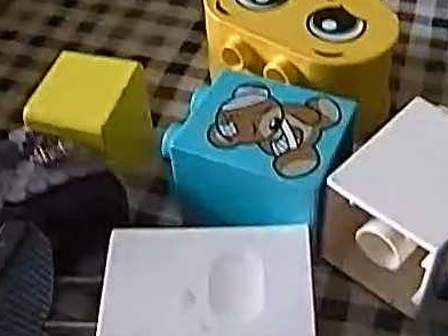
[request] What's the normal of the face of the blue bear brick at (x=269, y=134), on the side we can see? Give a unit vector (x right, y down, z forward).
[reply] x=-0.06, y=-0.65, z=-0.76
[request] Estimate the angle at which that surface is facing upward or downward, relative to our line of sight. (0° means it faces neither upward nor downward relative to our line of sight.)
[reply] up by 43 degrees
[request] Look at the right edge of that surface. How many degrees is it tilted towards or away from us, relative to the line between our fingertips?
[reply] towards by 2 degrees
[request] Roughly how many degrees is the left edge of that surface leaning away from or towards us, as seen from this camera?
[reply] away by 1 degree
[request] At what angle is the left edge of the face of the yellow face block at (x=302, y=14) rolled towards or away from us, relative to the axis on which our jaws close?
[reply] away by 2 degrees
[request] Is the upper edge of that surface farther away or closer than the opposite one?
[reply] farther away
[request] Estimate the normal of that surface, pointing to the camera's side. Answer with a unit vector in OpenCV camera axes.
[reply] x=-0.06, y=-0.65, z=-0.76
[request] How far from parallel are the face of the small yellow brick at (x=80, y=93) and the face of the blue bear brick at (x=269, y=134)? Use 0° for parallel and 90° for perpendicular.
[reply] 1 degree
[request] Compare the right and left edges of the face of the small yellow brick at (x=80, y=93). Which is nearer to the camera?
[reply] right
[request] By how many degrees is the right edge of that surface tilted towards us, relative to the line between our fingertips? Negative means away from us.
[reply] 3
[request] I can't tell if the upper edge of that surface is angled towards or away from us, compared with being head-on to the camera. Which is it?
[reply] away
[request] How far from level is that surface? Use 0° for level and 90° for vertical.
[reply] 2 degrees
